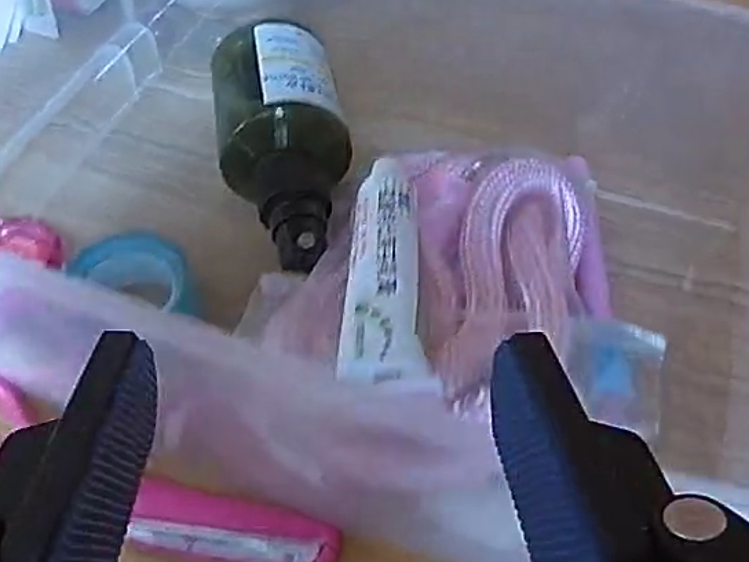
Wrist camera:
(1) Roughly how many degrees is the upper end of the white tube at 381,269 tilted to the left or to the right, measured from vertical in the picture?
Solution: Right by 2°.
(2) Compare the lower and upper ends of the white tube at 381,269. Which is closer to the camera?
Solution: Lower.
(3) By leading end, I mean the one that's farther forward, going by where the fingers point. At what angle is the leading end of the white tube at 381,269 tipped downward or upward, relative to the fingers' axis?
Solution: Up by 18°.
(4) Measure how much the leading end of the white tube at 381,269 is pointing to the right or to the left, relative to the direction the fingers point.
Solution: Right by 5°.
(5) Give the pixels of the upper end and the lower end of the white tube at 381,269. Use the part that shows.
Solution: 386,157 and 376,380
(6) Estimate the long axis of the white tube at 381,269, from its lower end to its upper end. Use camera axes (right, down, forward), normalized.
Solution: (0.03, -0.66, 0.75)
